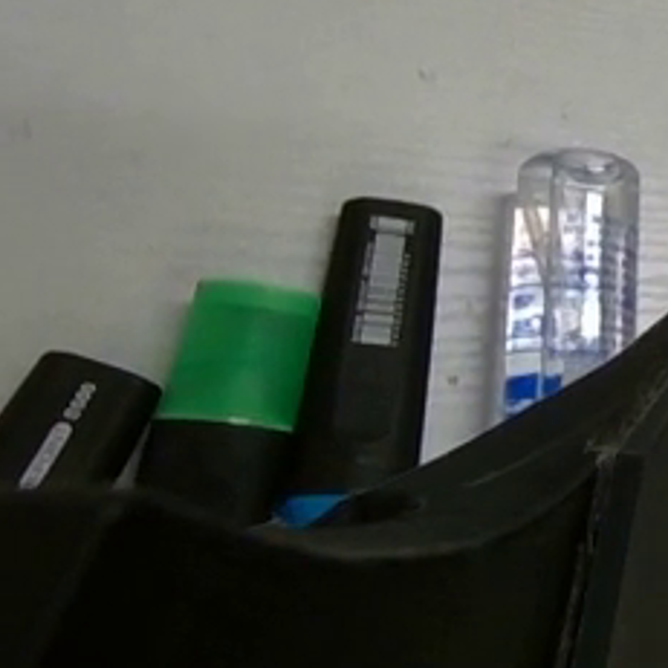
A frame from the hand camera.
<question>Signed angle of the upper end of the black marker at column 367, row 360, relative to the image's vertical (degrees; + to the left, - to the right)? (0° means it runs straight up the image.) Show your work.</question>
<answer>Ends: upper column 399, row 202; lower column 335, row 527
Result: -11</answer>
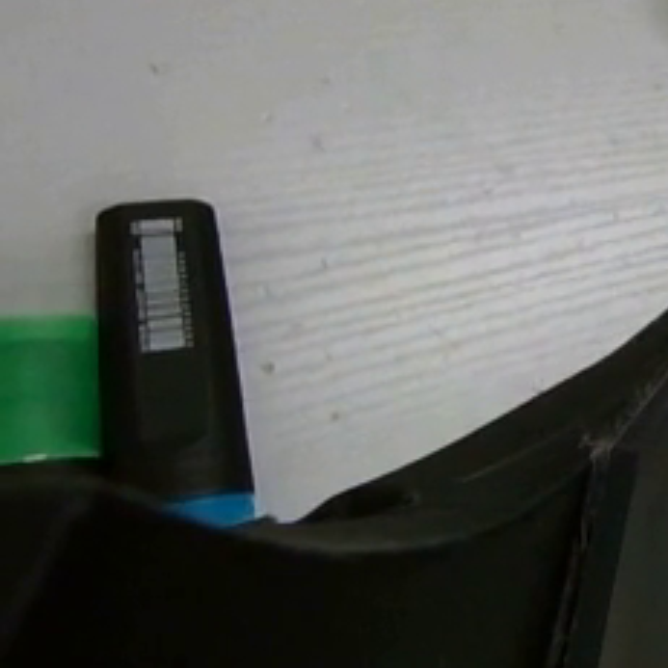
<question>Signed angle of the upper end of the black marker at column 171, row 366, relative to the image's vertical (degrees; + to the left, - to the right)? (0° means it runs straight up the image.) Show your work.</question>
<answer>Ends: upper column 145, row 202; lower column 197, row 533
Result: 9</answer>
